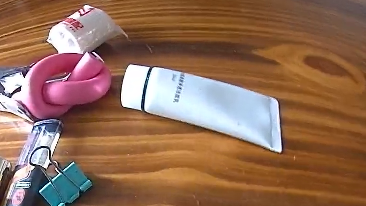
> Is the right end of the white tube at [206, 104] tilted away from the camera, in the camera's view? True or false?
True.
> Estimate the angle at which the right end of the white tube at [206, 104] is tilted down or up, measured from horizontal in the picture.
16 degrees down.
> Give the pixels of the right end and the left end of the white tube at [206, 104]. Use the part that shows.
[288, 132] and [121, 85]
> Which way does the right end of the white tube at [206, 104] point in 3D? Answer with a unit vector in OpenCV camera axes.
[0.97, 0.23, 0.10]
